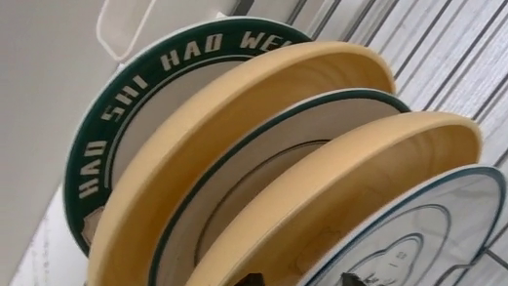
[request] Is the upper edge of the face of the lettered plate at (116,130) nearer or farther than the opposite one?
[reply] nearer
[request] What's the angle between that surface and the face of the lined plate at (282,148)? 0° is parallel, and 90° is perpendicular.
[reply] 14 degrees
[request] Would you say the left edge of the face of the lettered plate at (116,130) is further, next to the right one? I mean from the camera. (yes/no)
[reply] no
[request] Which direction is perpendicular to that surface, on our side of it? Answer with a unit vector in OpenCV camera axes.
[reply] (0.60, 0.53, -0.60)
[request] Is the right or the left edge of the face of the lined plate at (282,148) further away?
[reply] right
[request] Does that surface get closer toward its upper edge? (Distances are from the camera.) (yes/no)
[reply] yes
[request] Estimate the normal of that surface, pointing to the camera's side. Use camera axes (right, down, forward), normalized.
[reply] (0.44, 0.47, -0.76)
